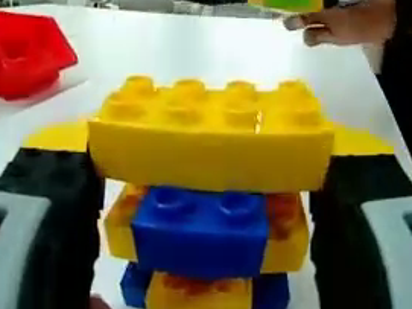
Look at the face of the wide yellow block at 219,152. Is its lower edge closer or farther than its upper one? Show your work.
Normal (right, down, forward): (-0.09, 0.54, -0.84)
Result: farther
